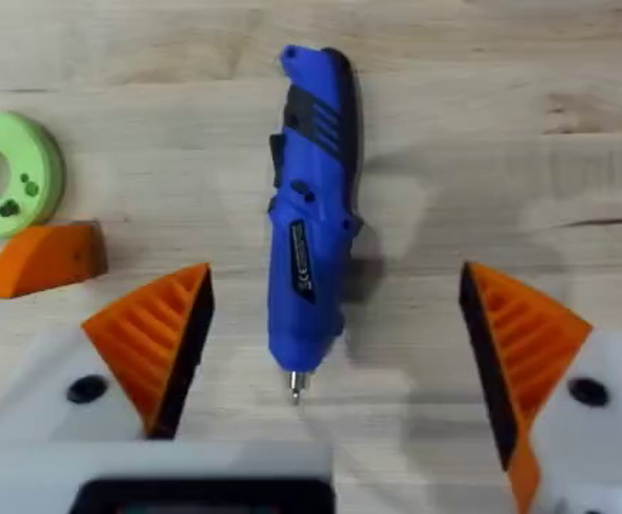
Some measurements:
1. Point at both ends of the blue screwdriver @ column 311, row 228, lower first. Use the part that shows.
column 295, row 403 and column 328, row 48
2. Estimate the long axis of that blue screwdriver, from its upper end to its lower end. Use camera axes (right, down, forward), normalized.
[-0.09, 0.99, 0.04]
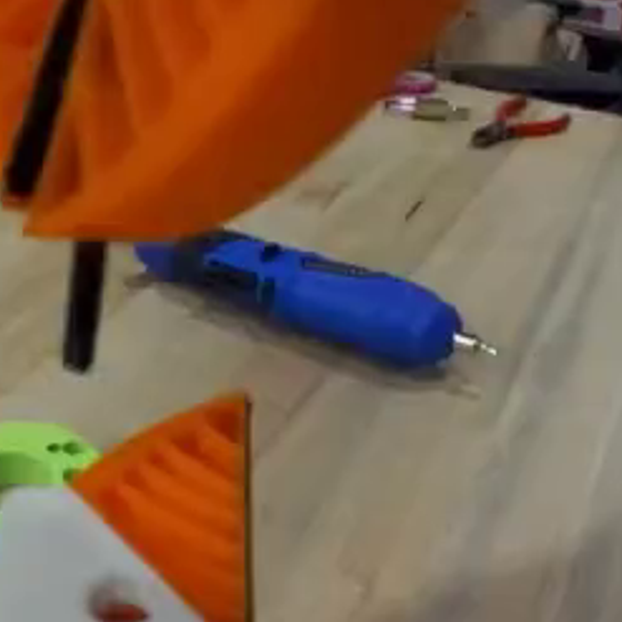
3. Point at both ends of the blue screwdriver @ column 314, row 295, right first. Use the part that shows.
column 494, row 354 and column 139, row 237
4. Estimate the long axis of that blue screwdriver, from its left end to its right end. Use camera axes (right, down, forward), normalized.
[0.88, 0.30, -0.38]
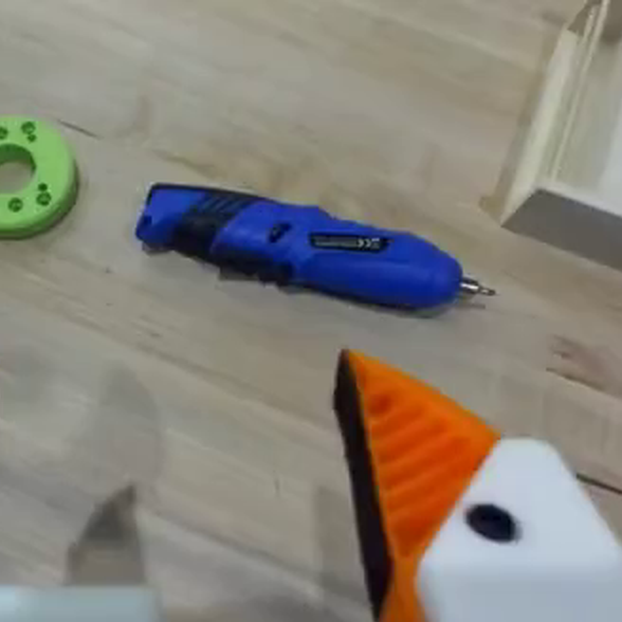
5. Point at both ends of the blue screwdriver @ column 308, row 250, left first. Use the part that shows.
column 141, row 212 and column 493, row 292
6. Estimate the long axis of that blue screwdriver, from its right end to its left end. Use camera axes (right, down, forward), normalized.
[-0.97, -0.24, -0.07]
